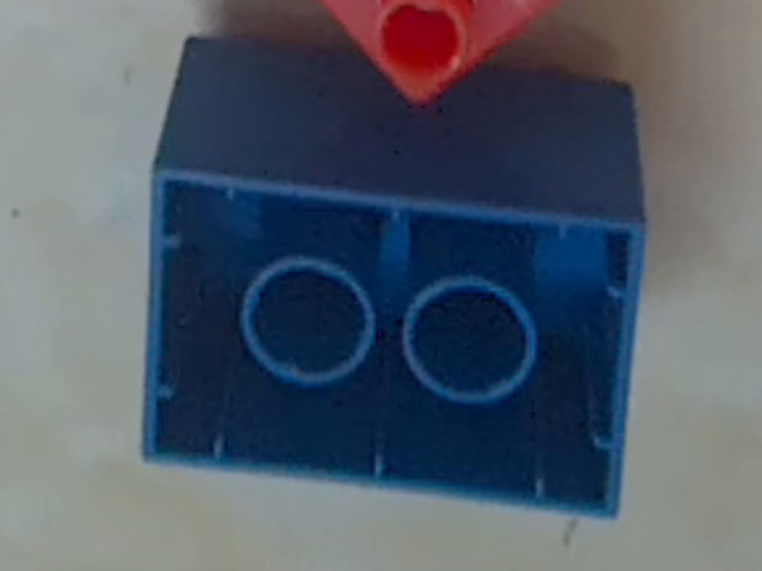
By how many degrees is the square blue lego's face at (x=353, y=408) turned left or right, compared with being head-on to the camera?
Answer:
left by 3 degrees
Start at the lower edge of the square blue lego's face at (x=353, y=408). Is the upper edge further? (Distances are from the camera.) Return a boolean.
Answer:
false
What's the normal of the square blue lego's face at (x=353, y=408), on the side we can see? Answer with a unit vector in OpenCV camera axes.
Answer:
(-0.03, 0.60, -0.80)
